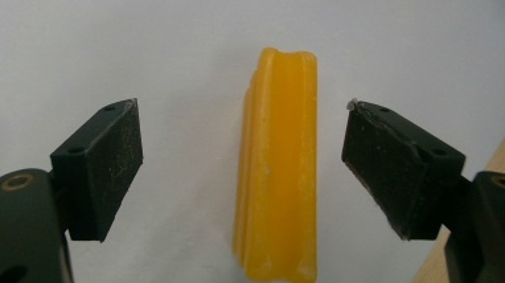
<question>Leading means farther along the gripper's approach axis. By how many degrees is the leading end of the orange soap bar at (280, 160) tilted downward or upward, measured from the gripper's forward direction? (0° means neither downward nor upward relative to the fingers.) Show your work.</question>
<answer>Ends: upper (282, 48); lower (277, 282)
Axis, lower to upper (right, down, forward): [0.05, -0.97, 0.22]
Fingers: [-0.09, -0.36, 0.93]
Result: upward by 57 degrees</answer>
